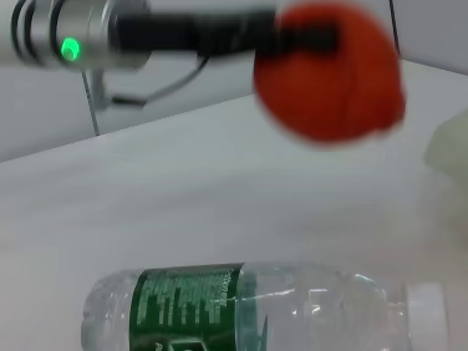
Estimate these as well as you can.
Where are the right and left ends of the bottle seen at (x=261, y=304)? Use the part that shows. (x=445, y=311) and (x=83, y=300)
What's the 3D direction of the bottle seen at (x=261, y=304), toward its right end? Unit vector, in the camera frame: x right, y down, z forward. [1.00, 0.02, -0.04]
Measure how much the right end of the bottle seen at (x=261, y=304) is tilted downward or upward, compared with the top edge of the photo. 2° down
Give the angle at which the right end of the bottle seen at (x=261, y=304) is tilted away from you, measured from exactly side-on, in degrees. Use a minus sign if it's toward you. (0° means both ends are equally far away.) 0
